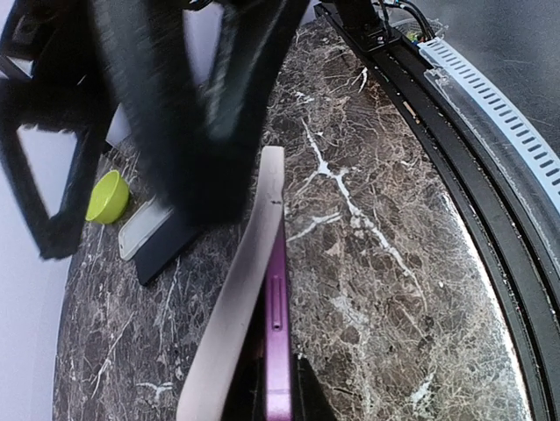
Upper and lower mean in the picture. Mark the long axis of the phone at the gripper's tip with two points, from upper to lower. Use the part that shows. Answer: x=278, y=220 and x=277, y=420
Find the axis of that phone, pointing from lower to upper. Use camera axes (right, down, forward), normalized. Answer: (0.00, -0.64, 0.76)
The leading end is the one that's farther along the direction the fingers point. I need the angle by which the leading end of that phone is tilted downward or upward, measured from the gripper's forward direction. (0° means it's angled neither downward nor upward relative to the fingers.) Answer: up by 16°
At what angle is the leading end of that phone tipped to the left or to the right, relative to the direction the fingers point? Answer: right by 1°
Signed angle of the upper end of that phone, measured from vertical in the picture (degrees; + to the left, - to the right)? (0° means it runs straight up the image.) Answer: 0
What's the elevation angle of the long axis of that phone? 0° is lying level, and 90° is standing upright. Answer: 16°
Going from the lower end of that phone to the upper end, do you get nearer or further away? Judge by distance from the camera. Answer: further away
